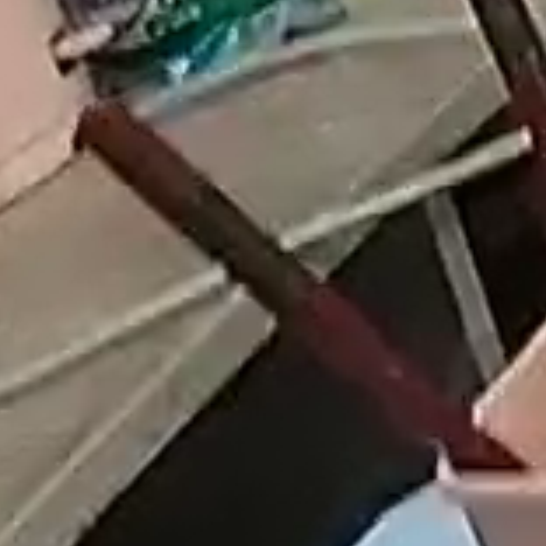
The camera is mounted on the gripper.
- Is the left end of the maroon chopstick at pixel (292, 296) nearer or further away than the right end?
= nearer
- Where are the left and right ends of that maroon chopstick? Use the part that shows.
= (83, 104) and (508, 485)
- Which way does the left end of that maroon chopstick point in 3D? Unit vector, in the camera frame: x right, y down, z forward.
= [-0.74, -0.63, -0.24]
